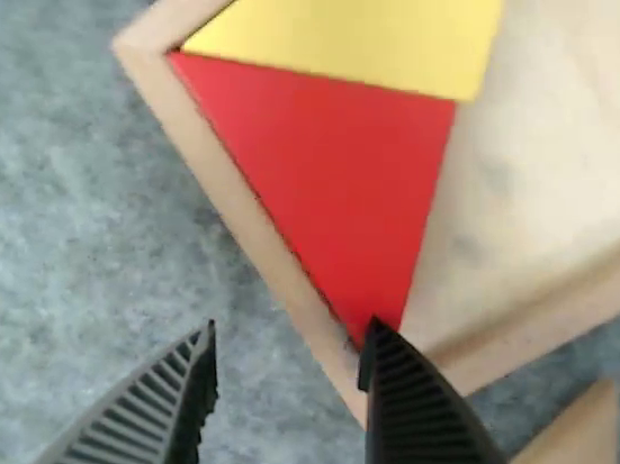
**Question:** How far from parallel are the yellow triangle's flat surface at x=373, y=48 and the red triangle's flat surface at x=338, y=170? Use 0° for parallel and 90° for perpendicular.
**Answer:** 1 degree.

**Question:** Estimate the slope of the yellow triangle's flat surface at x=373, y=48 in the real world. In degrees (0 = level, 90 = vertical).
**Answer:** 5 degrees.

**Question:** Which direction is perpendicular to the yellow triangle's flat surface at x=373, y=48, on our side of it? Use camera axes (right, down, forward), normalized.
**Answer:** (-0.05, 0.18, -0.98)

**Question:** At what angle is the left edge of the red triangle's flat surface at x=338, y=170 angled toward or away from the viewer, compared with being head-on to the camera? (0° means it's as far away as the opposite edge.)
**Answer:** 0 degrees.

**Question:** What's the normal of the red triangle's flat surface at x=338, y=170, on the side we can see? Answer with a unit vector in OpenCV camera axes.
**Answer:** (-0.05, 0.17, -0.98)

